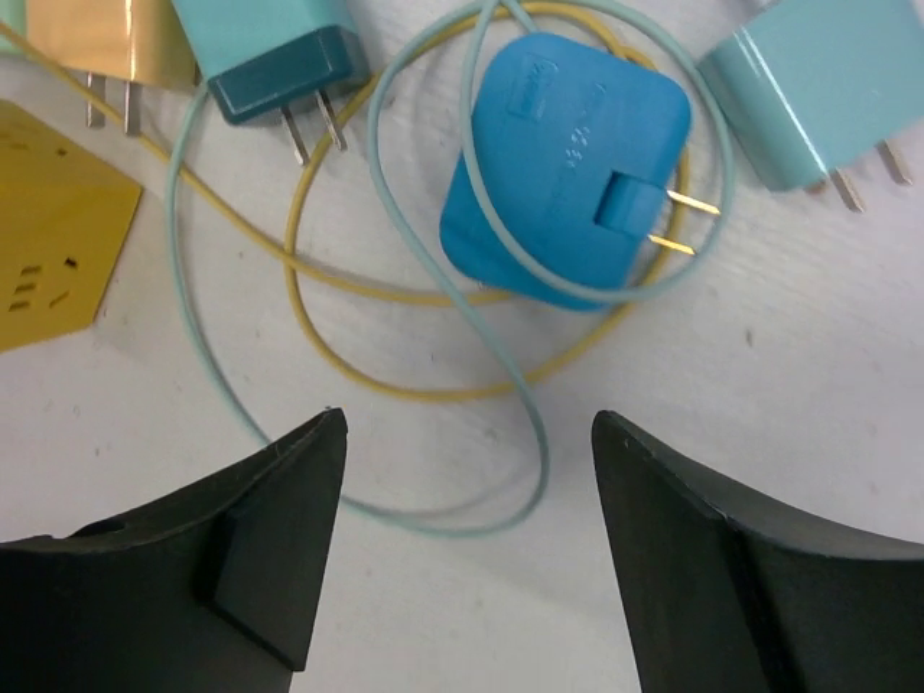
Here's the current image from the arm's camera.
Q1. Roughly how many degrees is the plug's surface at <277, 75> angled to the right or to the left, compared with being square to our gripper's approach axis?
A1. 1 degree left

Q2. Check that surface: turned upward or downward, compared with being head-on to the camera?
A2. down

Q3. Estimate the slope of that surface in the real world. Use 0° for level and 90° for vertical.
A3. 24 degrees

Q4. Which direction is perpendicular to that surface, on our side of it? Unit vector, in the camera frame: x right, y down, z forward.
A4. (-0.04, 0.61, -0.79)

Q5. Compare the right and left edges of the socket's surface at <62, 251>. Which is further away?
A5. right

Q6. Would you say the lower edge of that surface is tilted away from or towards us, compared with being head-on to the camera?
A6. away

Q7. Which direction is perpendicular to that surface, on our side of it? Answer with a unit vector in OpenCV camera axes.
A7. (0.86, 0.50, -0.03)

